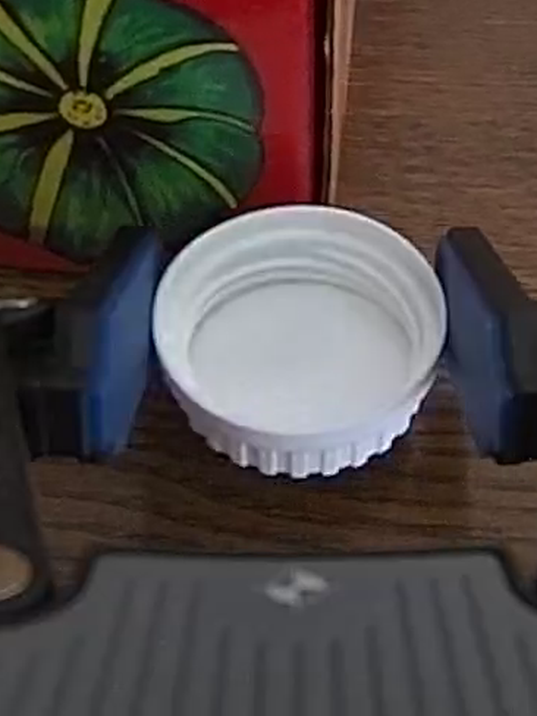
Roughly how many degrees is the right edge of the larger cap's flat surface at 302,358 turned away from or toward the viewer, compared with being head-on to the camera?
toward by 6°
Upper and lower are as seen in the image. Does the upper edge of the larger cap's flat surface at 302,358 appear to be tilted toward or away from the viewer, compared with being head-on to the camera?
away
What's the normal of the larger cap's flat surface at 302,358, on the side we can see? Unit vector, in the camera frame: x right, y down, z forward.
[-0.10, -0.54, -0.83]
